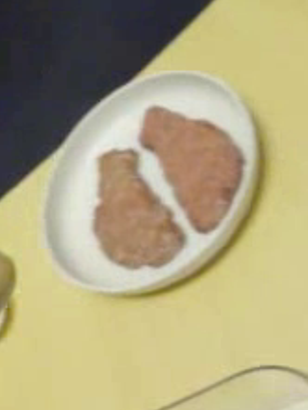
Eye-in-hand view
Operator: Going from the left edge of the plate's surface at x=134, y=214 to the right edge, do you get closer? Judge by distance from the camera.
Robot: yes
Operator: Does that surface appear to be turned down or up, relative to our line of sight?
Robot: up
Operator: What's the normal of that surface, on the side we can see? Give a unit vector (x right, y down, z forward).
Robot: [-0.56, -0.39, -0.73]
